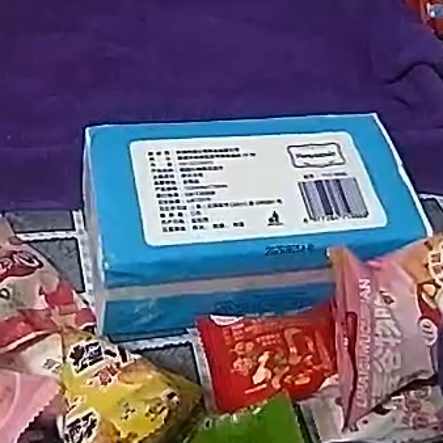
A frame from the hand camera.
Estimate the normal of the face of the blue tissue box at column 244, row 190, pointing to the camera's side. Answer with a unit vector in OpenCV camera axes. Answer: x=0.14, y=-0.63, z=-0.77
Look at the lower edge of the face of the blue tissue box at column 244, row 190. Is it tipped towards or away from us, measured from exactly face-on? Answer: Towards.
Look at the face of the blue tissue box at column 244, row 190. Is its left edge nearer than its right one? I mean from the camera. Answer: Yes.
